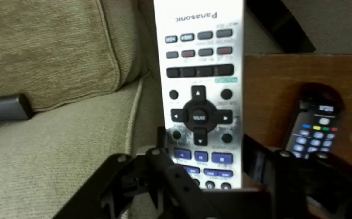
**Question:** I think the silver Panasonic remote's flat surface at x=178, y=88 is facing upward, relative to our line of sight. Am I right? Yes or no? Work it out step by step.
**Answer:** Normal (right, down, forward): (-0.27, 0.27, -0.92)
Result: no

